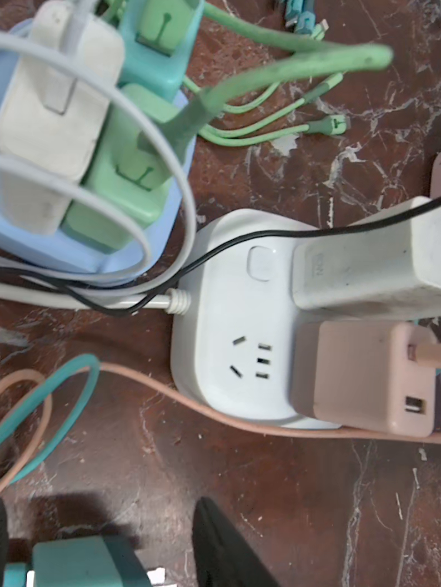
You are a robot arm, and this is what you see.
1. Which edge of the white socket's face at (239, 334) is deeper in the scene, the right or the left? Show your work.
Normal (right, down, forward): x=0.50, y=-0.12, z=-0.85
Result: Right
